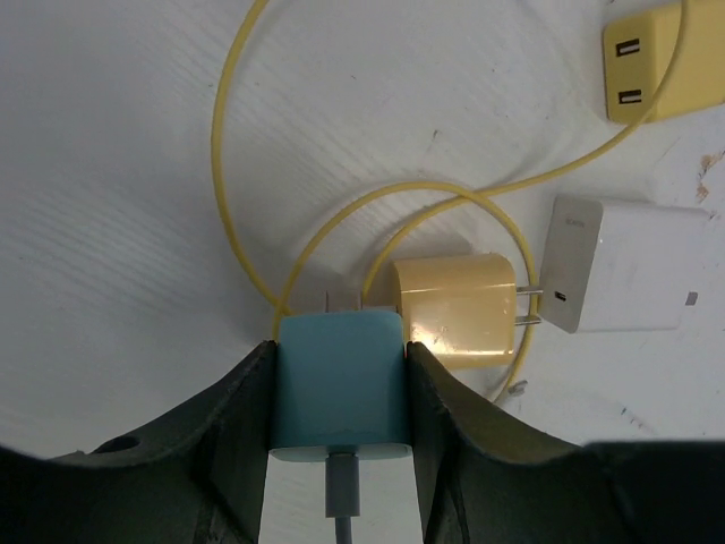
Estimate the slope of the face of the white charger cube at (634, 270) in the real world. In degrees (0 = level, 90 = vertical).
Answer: 1°.
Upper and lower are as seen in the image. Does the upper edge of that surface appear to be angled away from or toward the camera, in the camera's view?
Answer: Toward.
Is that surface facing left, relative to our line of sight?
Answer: No.
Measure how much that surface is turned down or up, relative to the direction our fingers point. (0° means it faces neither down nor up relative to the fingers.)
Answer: 33° up.
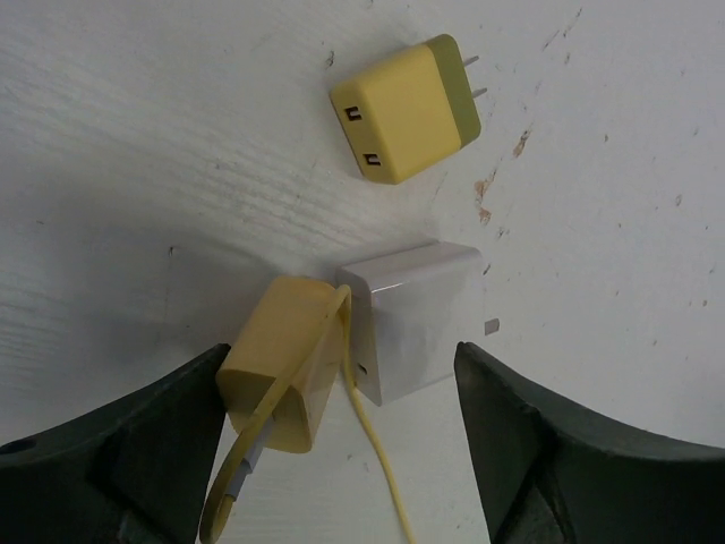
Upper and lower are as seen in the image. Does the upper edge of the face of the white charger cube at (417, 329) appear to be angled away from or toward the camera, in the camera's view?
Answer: Toward.
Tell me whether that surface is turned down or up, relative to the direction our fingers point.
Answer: Up.
